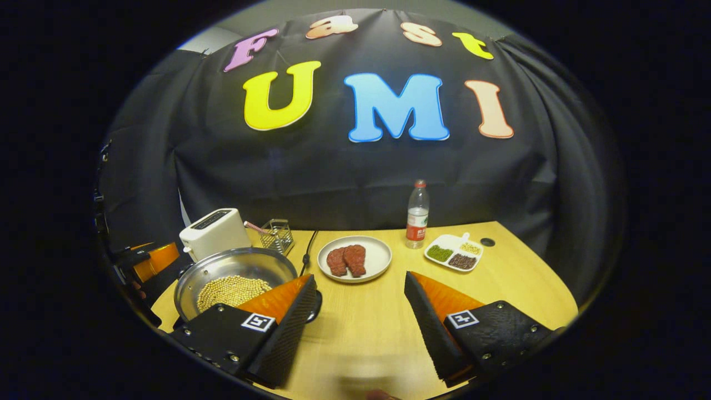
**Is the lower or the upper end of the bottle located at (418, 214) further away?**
Lower

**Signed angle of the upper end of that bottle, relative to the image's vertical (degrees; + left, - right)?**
-6

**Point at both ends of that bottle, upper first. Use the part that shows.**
(421, 179) and (413, 248)

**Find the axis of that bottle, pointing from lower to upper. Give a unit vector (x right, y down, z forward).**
x=0.02, y=-0.99, z=-0.16

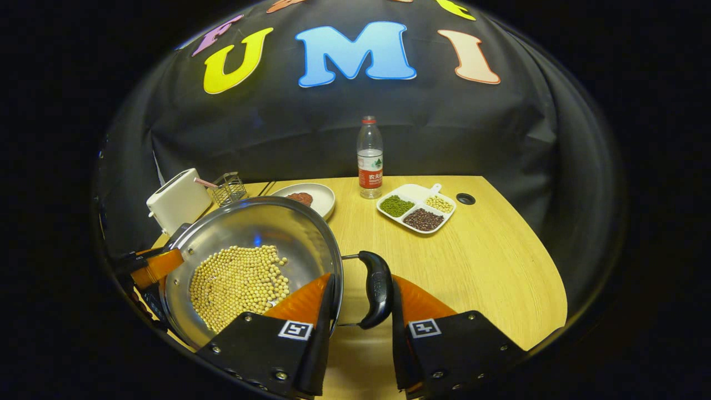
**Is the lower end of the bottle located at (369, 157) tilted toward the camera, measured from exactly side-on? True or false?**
False

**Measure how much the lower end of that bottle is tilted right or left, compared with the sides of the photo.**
Right by 2°

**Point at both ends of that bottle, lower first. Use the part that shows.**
(371, 198) and (367, 115)

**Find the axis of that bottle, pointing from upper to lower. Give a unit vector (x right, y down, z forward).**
x=0.06, y=0.91, z=0.41

